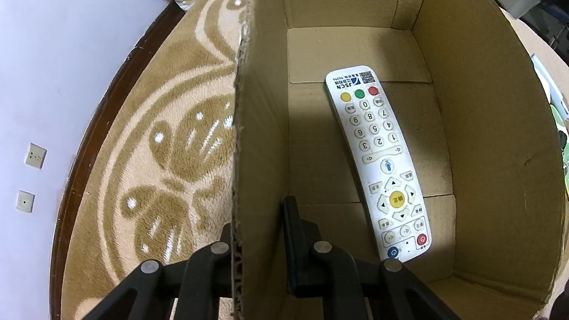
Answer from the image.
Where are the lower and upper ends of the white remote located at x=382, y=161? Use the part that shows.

x=406, y=260 and x=344, y=65

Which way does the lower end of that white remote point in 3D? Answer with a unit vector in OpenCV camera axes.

(0.24, 0.94, -0.22)

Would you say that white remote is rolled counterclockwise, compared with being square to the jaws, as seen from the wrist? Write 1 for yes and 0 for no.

1

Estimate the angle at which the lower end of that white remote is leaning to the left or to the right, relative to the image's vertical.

18 deg right

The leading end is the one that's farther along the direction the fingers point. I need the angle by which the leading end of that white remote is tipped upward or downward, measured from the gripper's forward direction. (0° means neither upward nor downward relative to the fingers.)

57 deg up

